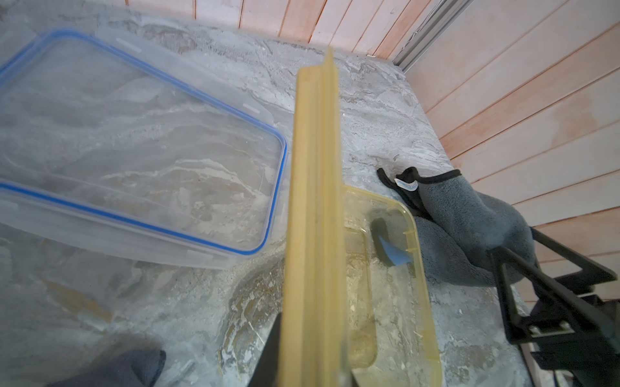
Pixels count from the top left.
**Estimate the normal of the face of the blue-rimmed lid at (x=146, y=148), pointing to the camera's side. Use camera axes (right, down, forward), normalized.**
x=0.47, y=-0.38, z=-0.80

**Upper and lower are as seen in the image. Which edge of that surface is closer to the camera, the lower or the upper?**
Lower.

